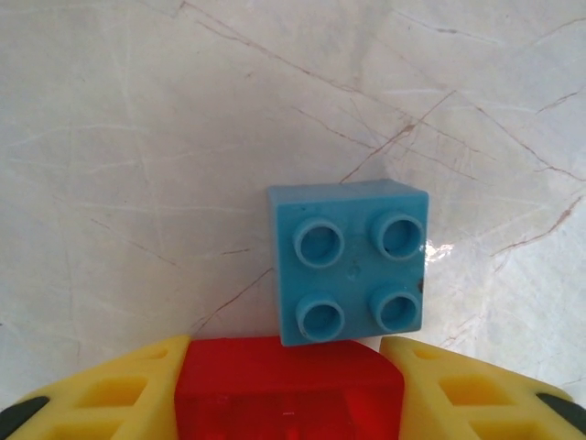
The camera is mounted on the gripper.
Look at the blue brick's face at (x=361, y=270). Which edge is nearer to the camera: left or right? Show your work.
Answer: Normal (right, down, forward): [0.14, 0.22, -0.97]
Result: the left edge
